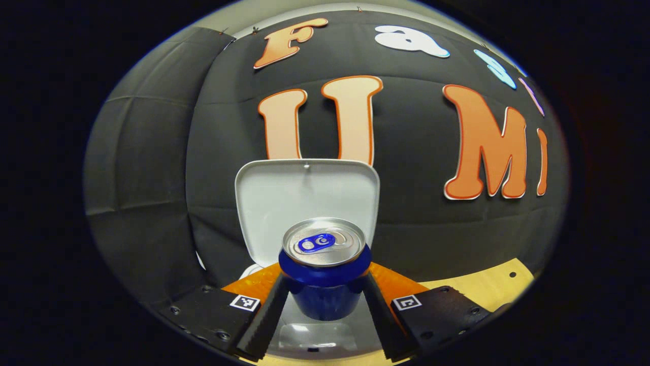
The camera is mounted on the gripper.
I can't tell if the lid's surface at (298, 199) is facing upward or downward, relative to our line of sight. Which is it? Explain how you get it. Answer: Normal (right, down, forward): x=0.12, y=0.18, z=-0.98
Result: Downward.
